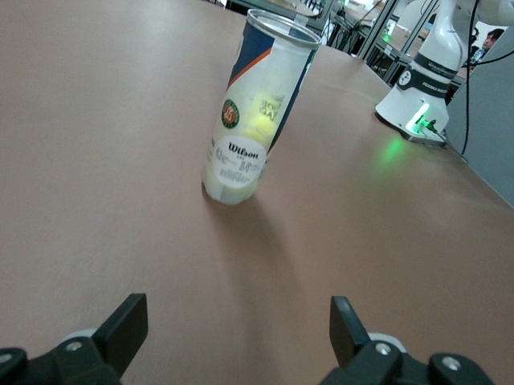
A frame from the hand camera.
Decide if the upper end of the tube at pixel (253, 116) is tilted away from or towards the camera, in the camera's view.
Towards the camera
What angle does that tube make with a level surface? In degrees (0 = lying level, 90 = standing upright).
88 degrees
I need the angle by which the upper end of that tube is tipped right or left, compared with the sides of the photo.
20 degrees right
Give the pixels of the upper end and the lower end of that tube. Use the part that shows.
(287, 18) and (222, 202)
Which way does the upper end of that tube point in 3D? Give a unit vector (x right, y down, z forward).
x=0.32, y=-0.75, z=-0.58
